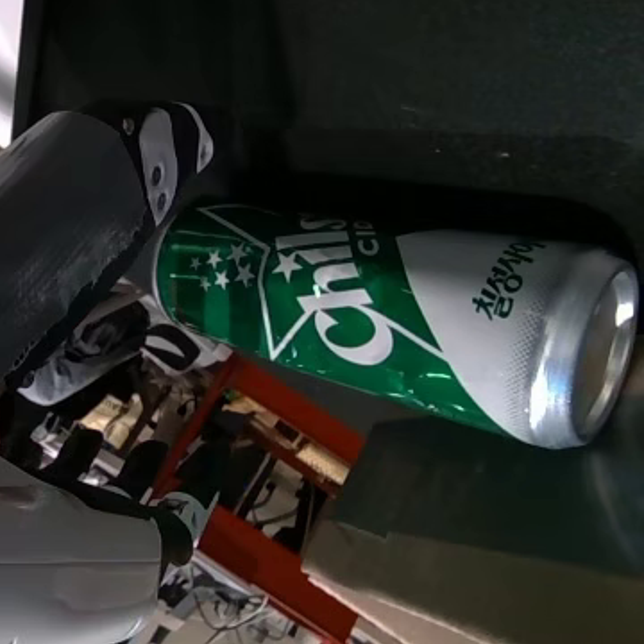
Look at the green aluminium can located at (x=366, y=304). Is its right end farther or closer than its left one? closer
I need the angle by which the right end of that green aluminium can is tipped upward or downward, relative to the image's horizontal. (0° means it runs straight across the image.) down by 12 degrees
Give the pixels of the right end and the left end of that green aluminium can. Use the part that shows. (x=630, y=357) and (x=155, y=261)
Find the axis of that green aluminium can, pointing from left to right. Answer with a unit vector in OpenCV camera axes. x=0.85, y=0.20, z=-0.48
